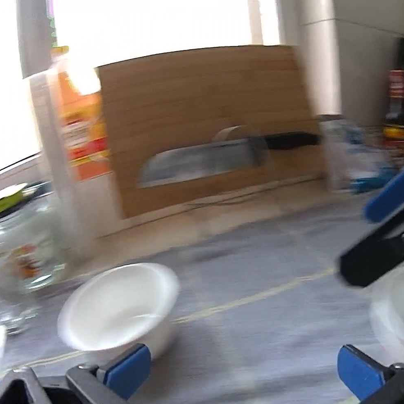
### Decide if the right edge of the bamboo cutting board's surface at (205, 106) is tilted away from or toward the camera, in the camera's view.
away

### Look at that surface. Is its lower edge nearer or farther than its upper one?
nearer

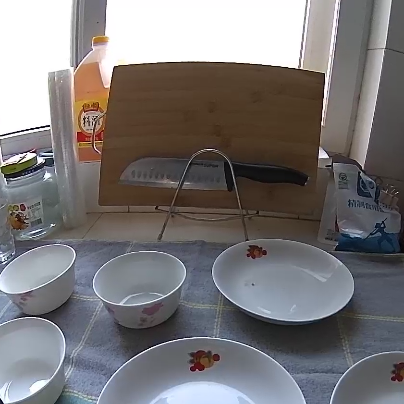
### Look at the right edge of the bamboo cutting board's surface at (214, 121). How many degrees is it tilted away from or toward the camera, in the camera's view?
3 degrees toward

